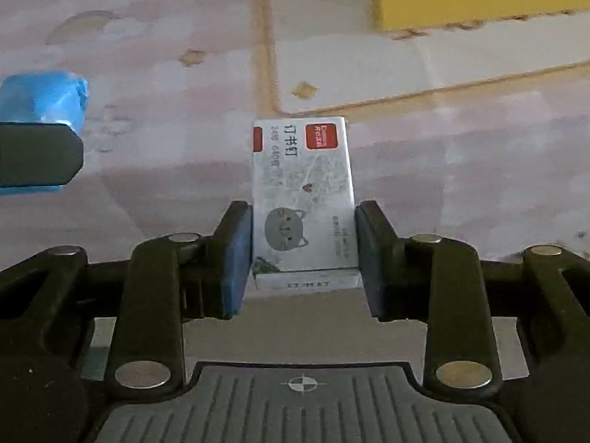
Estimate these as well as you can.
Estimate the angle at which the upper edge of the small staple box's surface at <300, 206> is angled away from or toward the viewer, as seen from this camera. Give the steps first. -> Normal (right, down, forward): x=-0.03, y=-0.46, z=-0.89
Result: 29 deg away
